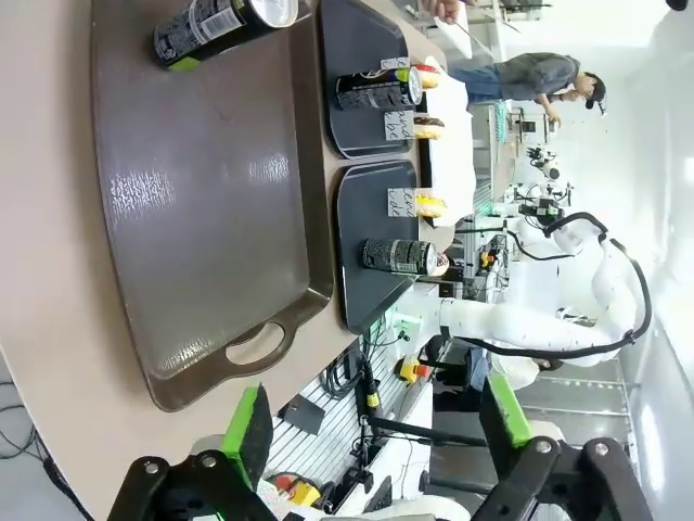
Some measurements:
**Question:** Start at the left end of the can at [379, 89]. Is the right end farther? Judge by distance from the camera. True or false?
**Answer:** False

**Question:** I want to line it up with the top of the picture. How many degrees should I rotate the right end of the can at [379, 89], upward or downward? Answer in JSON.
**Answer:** {"turn": "down", "degrees": 5}

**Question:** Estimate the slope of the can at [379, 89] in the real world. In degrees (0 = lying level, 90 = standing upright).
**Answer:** 85 degrees

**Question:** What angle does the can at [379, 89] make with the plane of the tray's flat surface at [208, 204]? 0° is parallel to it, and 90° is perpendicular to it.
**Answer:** 84 degrees

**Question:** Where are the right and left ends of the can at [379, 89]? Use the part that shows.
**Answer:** [422, 86] and [335, 94]

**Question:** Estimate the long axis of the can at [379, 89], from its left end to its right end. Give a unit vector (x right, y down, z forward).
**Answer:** [0.83, 0.14, -0.54]

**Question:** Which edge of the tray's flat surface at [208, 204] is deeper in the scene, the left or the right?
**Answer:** The right edge

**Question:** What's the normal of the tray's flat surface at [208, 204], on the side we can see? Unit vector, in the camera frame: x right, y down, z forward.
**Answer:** [0.87, 0.07, -0.48]

